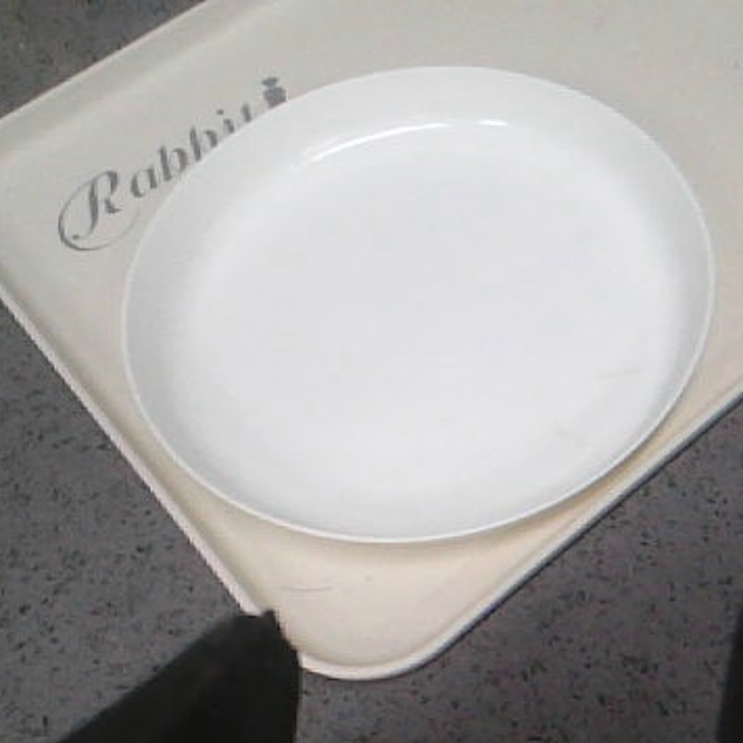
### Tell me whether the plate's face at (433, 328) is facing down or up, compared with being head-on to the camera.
up

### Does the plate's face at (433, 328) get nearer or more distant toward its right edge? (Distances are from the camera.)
nearer

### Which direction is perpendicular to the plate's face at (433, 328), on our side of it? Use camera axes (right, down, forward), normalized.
x=-0.22, y=-0.54, z=-0.81

